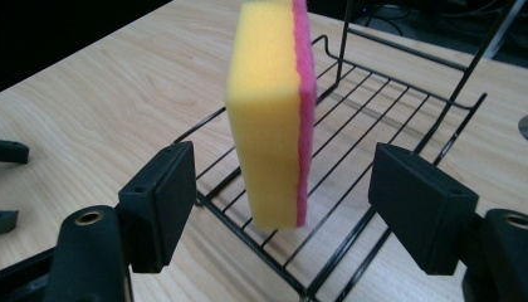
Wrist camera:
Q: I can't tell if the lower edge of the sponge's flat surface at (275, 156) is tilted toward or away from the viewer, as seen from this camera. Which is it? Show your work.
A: Normal (right, down, forward): x=-0.04, y=0.78, z=-0.62
Result: Away from the viewer.
